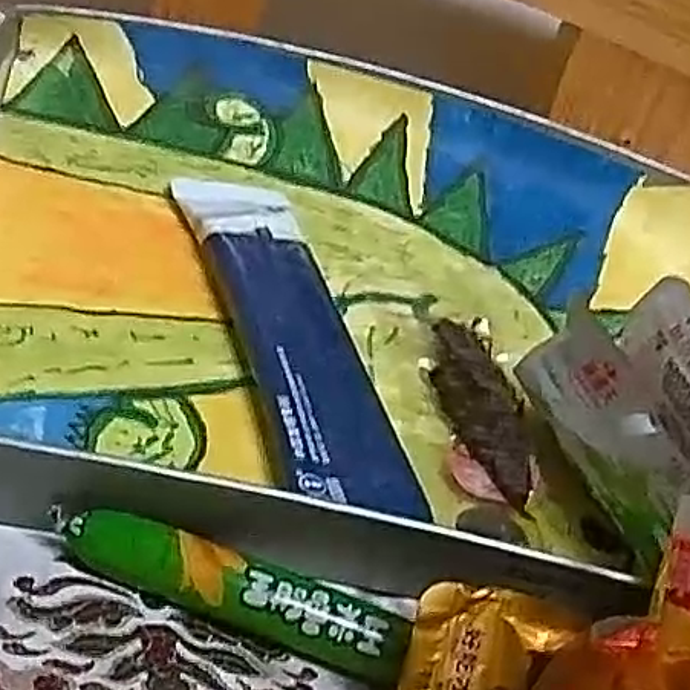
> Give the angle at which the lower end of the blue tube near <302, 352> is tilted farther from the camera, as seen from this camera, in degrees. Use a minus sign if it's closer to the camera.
-43
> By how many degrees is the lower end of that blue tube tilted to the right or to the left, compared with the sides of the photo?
24 degrees right
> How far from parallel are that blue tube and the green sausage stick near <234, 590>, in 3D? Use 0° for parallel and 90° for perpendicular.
59 degrees
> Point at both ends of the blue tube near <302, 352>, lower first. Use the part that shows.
<384, 545> and <211, 164>
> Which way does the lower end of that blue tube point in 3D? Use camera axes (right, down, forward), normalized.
x=0.31, y=0.68, z=-0.66
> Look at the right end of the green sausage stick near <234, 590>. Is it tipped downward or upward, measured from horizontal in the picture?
Down
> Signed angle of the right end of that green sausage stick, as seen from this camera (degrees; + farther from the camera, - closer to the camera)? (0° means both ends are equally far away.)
0
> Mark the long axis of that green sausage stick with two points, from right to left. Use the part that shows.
<405, 658> and <62, 526>
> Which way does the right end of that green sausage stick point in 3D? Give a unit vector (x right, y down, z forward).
x=0.94, y=0.35, z=0.02
